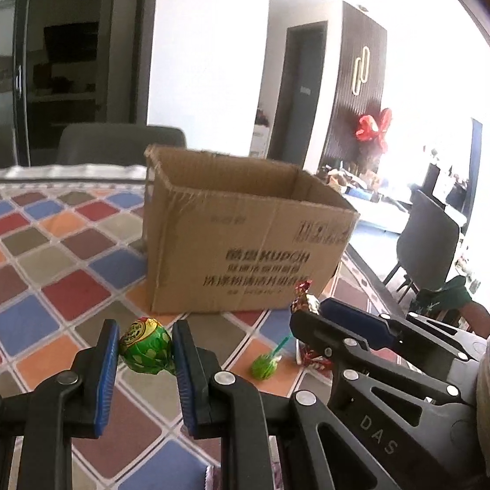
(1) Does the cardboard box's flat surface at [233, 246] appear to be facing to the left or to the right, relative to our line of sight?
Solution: To the right.
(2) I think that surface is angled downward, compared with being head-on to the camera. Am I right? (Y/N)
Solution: Y
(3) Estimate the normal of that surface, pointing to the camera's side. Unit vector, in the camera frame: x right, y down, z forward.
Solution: (0.33, 0.58, -0.74)
